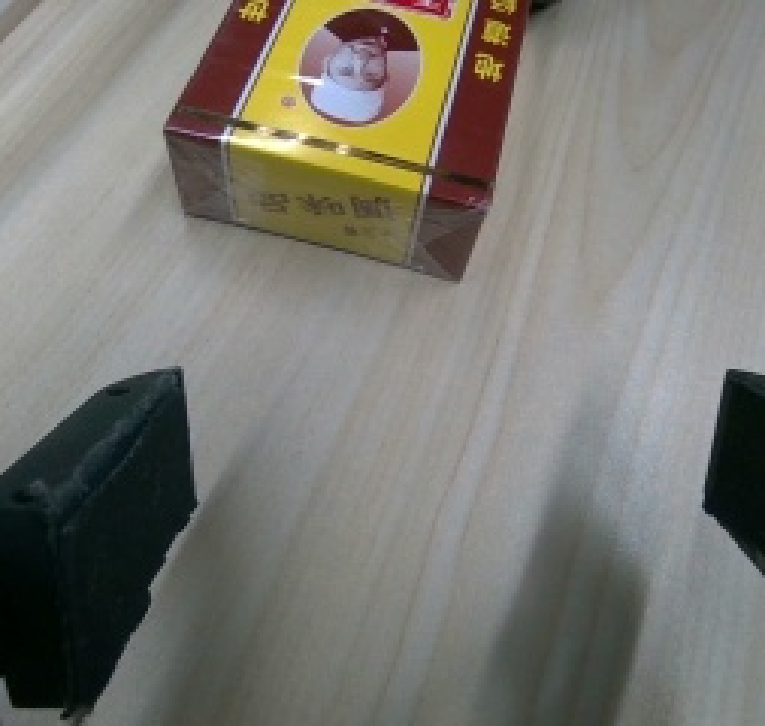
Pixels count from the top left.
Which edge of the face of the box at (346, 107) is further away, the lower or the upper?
upper
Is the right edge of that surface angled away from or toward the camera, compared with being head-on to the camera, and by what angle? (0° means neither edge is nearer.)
away by 5°
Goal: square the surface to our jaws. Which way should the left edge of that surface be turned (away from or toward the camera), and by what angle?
turn it away from the camera by 7°
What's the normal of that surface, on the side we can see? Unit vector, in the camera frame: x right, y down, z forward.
[0.11, -0.39, -0.91]
